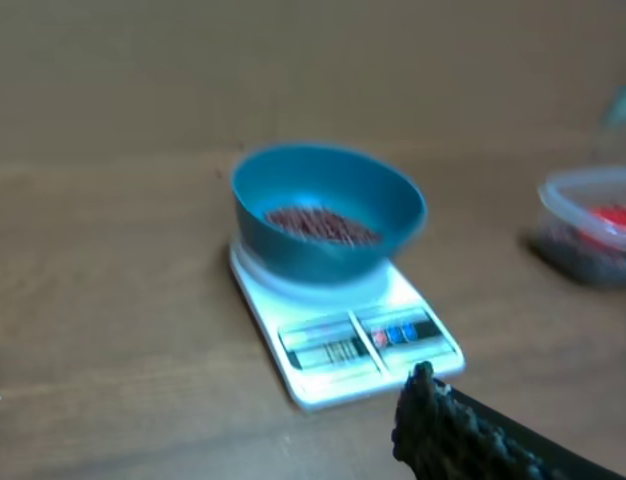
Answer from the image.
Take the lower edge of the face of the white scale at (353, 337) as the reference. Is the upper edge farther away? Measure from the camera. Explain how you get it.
Normal (right, down, forward): x=0.23, y=-0.71, z=-0.66
Result: Yep.
